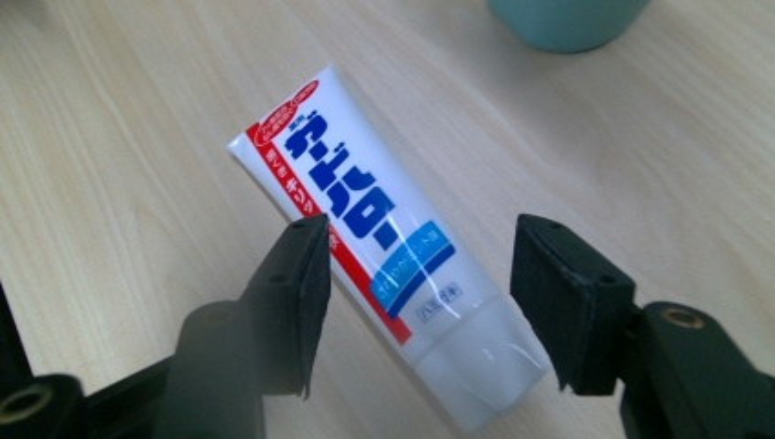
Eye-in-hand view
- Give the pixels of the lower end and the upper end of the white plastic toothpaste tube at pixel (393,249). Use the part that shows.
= (513,403) and (280,103)
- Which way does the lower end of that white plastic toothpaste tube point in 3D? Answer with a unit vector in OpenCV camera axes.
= [0.56, 0.70, -0.43]
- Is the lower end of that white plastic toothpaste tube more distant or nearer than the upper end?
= nearer
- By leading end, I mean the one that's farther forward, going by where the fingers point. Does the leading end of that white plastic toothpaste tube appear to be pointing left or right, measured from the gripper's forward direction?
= left
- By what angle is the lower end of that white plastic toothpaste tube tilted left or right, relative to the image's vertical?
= 38 degrees right
